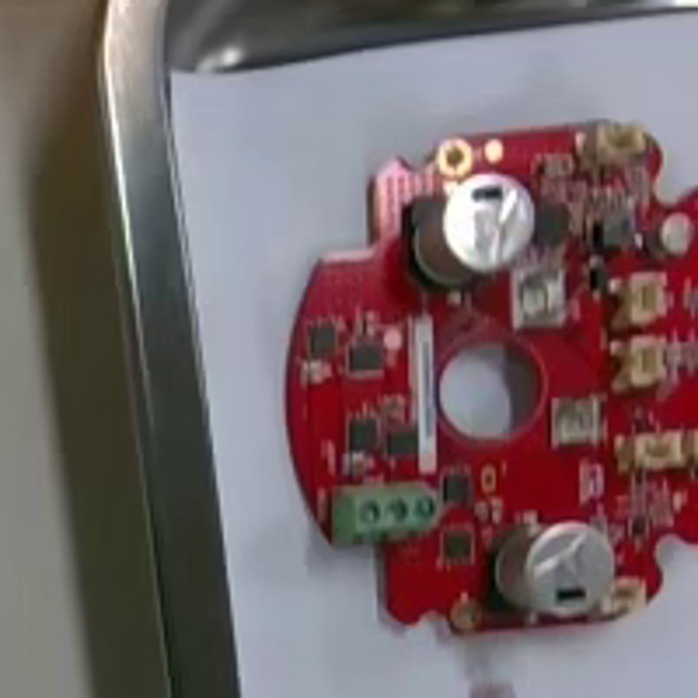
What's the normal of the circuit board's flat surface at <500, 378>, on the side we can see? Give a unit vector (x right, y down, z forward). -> (0.41, -0.17, -0.90)
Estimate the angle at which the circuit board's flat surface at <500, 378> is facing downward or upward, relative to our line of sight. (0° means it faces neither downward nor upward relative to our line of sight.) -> up by 9 degrees
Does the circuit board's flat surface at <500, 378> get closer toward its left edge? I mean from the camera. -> yep
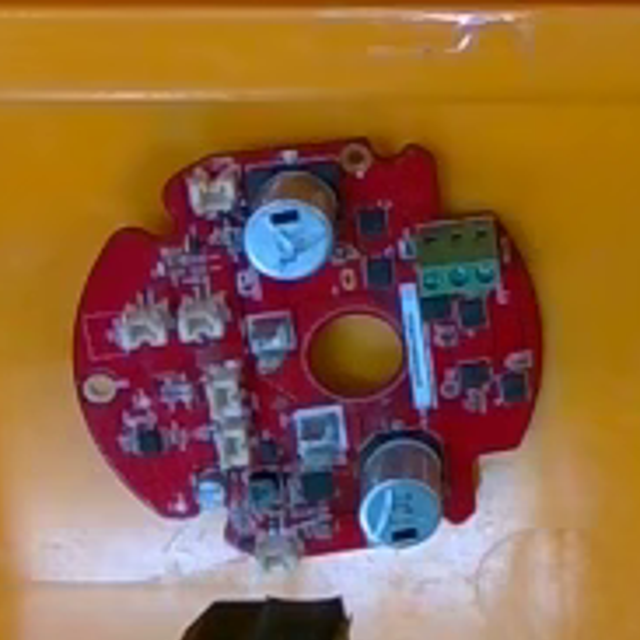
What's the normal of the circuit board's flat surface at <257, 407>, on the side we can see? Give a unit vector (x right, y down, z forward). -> (-0.10, 0.48, -0.87)
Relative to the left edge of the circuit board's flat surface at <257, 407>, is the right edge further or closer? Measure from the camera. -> closer
